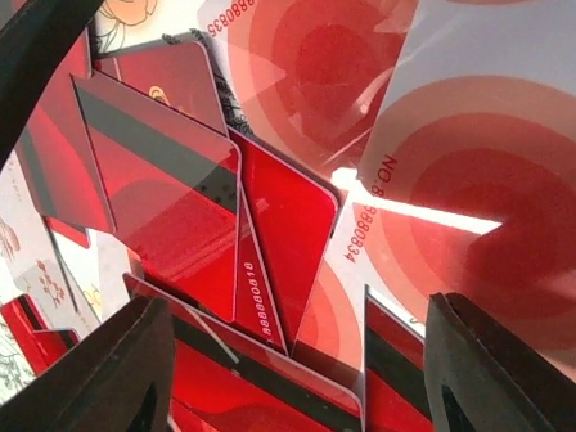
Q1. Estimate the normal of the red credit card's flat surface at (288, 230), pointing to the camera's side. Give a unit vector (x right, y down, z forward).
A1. x=-0.62, y=0.43, z=-0.66

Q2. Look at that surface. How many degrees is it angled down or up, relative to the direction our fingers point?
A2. 3 degrees up.

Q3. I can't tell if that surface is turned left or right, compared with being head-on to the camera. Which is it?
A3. Left.

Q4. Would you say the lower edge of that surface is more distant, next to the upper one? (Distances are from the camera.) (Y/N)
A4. Y

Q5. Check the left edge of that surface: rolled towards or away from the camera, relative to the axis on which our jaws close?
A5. Away.

